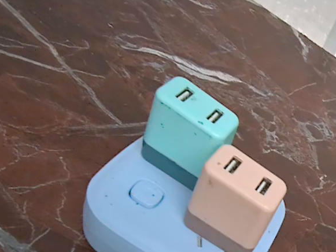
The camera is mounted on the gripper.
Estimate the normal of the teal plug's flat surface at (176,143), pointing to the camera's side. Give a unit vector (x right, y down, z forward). [-0.58, 0.39, -0.72]
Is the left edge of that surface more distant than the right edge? yes
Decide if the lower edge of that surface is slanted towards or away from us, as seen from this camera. away from us
